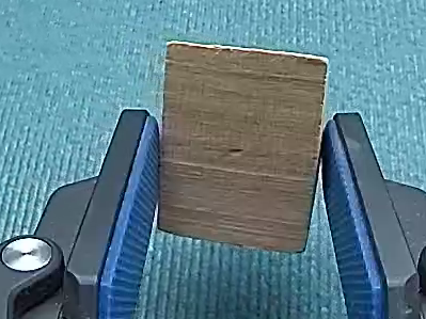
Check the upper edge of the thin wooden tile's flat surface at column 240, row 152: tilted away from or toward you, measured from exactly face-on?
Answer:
Toward me.
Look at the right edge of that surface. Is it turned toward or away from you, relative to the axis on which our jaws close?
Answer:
Toward me.
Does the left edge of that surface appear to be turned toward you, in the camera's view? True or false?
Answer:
False.
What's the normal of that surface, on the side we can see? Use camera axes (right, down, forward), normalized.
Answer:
[-0.25, 0.35, -0.90]
